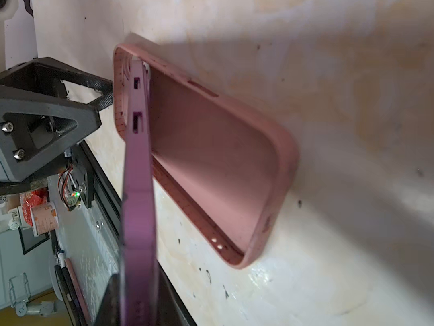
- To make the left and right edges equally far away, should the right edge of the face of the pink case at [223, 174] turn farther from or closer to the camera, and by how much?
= Turn it farther from the camera by 48 degrees.
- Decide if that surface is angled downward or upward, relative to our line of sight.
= Down.
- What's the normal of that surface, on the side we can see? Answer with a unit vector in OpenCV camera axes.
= (-0.73, 0.27, -0.63)
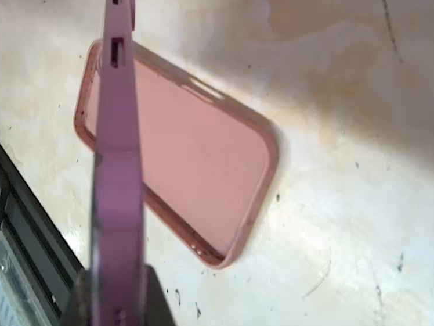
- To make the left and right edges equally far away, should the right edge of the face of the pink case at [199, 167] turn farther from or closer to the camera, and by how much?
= Turn it farther from the camera by 38 degrees.
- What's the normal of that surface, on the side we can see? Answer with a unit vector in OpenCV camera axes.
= (-0.57, 0.11, -0.81)
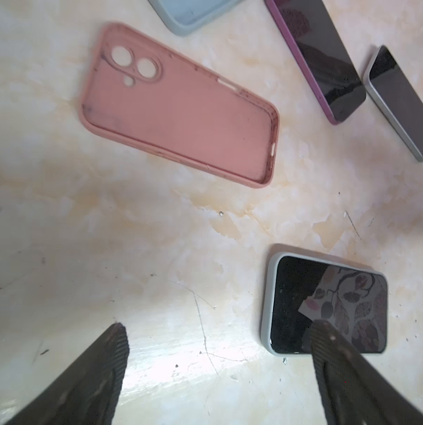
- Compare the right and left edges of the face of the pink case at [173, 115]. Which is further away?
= Right.
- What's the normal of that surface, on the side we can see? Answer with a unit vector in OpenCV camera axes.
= (0.39, -0.10, -0.91)
